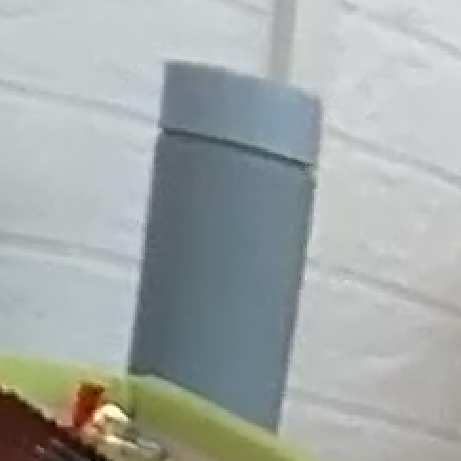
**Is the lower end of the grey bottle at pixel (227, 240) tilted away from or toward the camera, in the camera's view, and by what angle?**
1° away from the camera

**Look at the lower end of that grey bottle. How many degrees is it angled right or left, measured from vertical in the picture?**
6° left

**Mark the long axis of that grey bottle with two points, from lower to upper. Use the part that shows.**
(205, 411) and (242, 69)

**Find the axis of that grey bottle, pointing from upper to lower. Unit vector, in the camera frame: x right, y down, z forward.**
x=-0.18, y=0.98, z=0.01

